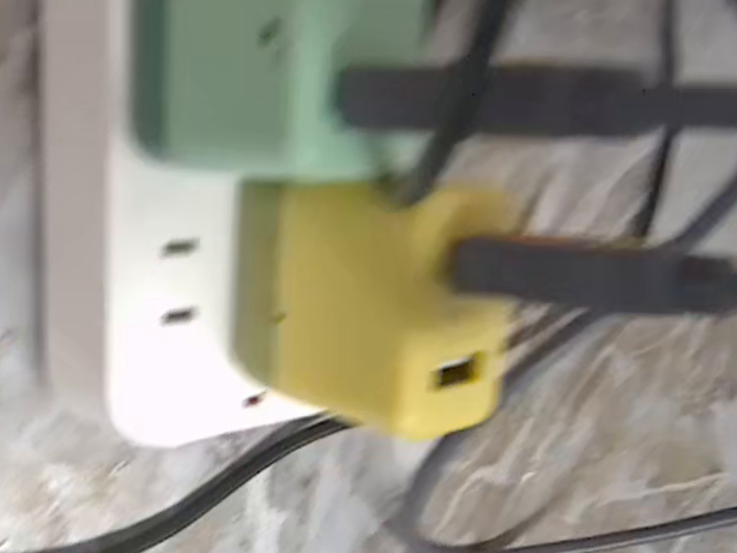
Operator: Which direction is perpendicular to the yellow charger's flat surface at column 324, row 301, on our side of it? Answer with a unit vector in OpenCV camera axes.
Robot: (-0.65, 0.09, -0.75)
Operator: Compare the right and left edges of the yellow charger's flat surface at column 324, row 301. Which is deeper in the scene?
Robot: Left.
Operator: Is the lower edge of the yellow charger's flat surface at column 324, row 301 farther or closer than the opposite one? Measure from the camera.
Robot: Farther.
